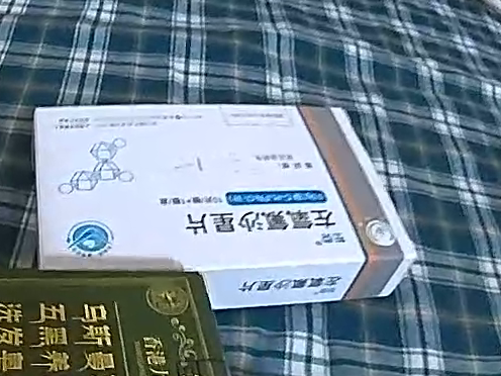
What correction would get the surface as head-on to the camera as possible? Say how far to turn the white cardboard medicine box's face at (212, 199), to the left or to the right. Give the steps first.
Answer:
Normal (right, down, forward): (0.23, -0.69, -0.69)
Result: turn it to the left by 14 degrees
